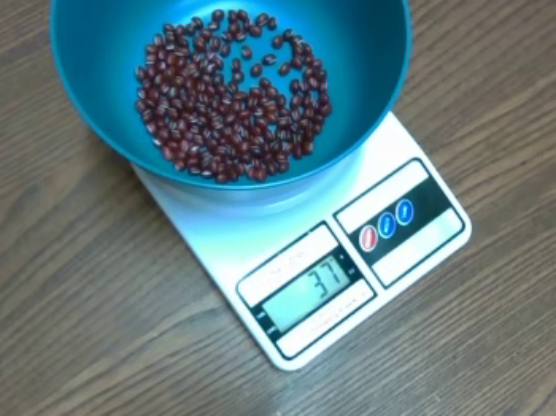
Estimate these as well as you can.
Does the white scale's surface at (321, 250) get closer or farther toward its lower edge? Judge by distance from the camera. closer
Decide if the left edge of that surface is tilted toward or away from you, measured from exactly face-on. toward
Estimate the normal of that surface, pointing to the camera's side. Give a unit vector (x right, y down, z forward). (0.12, -0.23, -0.97)
